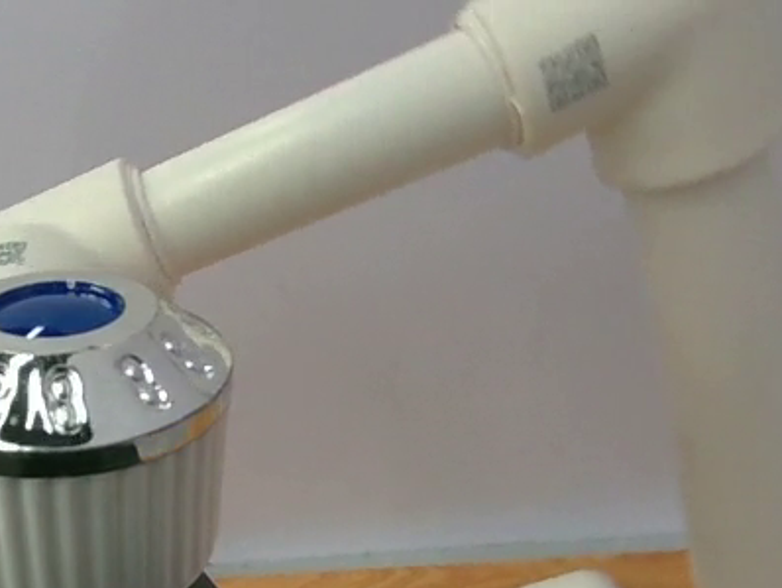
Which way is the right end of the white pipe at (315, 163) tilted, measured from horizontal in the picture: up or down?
Up

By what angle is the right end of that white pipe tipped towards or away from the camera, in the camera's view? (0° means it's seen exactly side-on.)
Away by 12°

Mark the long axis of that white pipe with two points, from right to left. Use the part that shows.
(502, 78) and (152, 235)

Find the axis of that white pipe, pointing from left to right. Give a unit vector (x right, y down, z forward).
(0.90, -0.37, 0.22)

